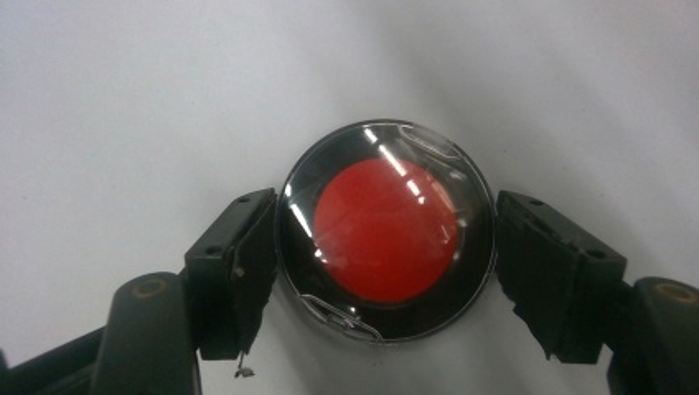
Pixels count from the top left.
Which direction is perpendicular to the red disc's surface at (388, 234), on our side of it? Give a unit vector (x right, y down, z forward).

x=0.01, y=-0.12, z=-0.99

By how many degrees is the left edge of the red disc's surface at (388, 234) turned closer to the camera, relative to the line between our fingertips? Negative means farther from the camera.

0

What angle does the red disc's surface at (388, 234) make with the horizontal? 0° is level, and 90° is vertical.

2 deg

